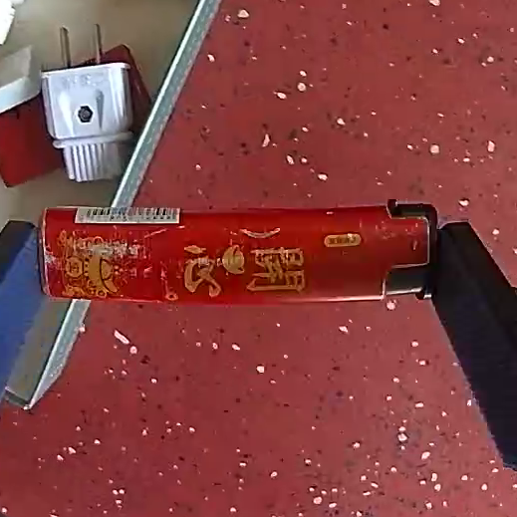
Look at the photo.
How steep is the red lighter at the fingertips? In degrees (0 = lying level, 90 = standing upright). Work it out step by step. Ends: right (437, 254); left (40, 248)
Axis, left to right (right, down, forward): (1.00, 0.01, 0.04)
Up: (-0.05, 0.19, -0.98)
Result: 5°
